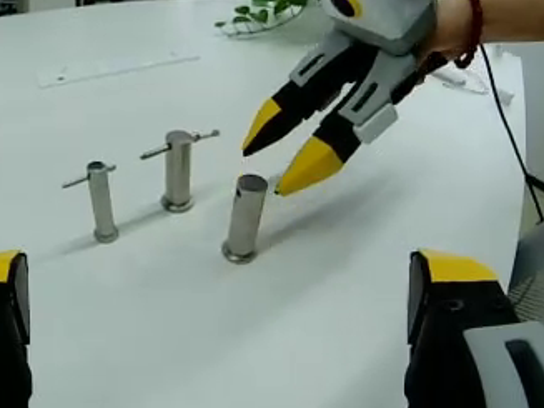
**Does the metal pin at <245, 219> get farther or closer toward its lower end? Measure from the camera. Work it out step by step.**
Ends: lower <236, 263>; upper <254, 174>
Axis, upper to lower (right, down, forward): (-0.18, 0.76, 0.63)
Result: farther

